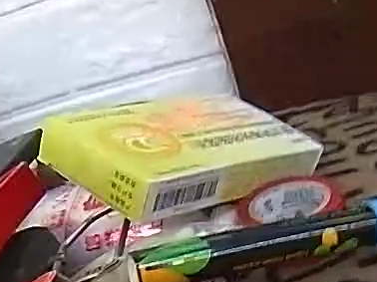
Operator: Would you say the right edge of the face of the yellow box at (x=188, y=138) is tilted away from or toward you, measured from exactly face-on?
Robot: Away from me.
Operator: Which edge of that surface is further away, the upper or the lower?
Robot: The upper edge.
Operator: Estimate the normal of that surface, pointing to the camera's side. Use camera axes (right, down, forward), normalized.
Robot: (0.24, -0.90, -0.37)
